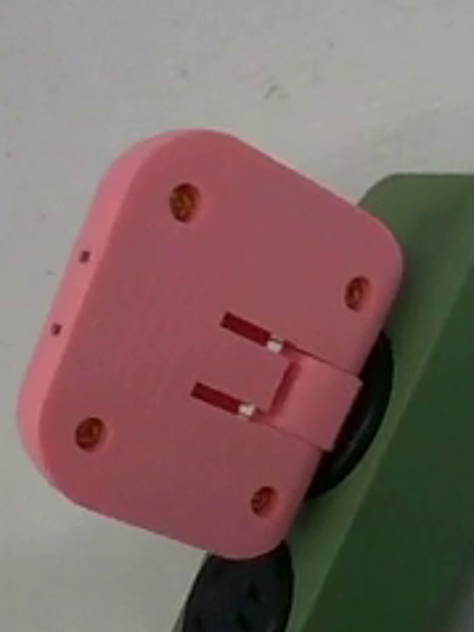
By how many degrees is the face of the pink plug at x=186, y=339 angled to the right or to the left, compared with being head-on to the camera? 20° to the right
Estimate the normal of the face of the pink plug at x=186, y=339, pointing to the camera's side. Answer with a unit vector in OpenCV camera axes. (0.38, 0.15, -0.91)
